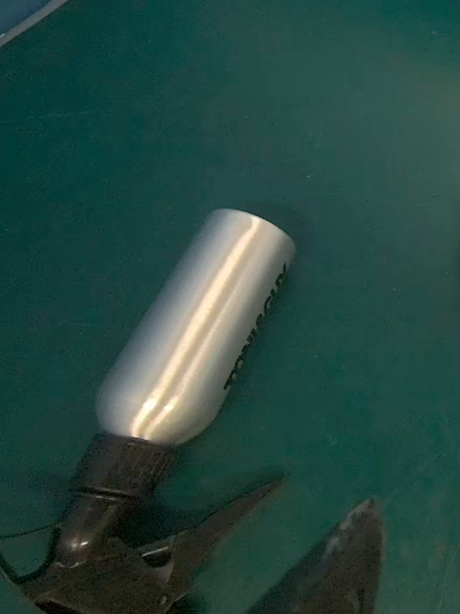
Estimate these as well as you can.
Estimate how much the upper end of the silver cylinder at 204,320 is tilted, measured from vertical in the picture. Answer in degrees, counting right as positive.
26
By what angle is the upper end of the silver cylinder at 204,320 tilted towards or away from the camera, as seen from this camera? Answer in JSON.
{"direction": "away", "degrees": 13}
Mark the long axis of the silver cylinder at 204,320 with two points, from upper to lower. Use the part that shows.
255,216 and 146,441
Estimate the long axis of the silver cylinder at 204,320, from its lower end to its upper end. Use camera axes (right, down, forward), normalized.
x=0.35, y=-0.91, z=0.24
